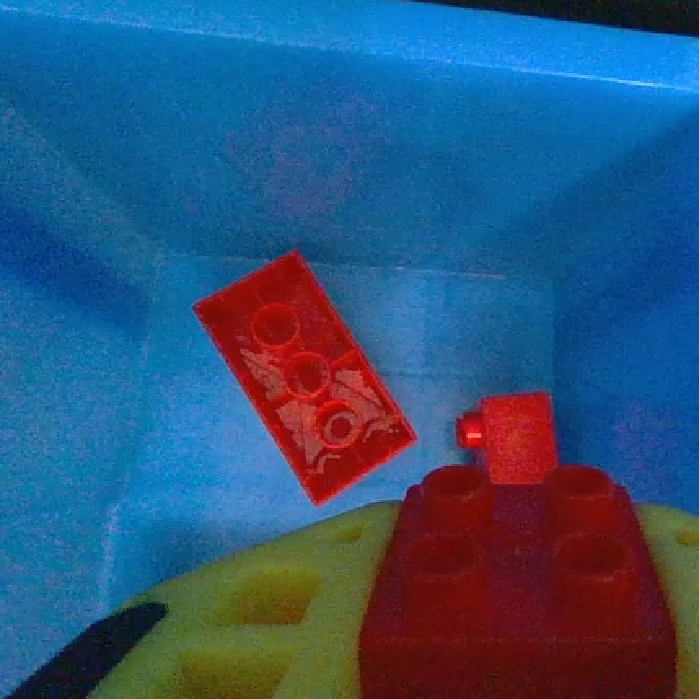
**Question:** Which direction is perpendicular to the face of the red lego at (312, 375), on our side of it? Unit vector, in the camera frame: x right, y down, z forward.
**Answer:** (-0.10, -0.10, -0.99)

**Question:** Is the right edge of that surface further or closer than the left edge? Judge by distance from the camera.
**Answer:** closer

